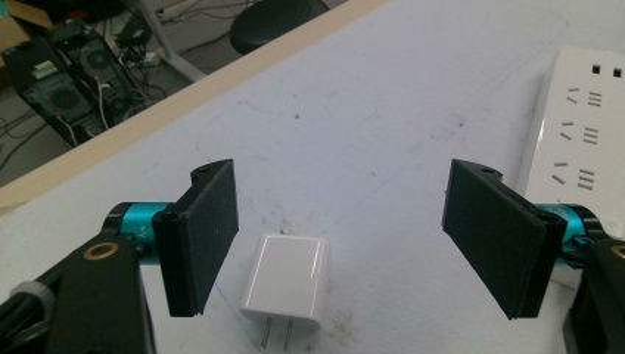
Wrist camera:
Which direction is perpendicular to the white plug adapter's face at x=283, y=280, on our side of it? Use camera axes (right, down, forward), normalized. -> (-0.19, -0.61, -0.77)
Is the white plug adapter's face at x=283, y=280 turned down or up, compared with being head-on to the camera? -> up
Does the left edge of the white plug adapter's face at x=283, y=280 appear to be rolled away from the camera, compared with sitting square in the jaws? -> yes
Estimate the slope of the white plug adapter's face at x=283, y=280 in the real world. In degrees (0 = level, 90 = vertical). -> 4°
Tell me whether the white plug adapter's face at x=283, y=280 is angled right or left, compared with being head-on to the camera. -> left
